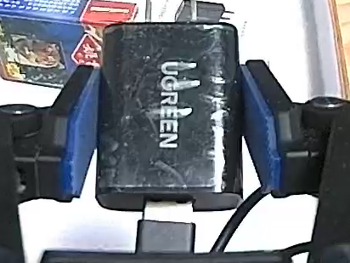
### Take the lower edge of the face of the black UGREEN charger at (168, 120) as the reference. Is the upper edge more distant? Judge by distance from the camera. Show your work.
Normal (right, down, forward): [-0.05, -0.40, -0.92]
Result: yes

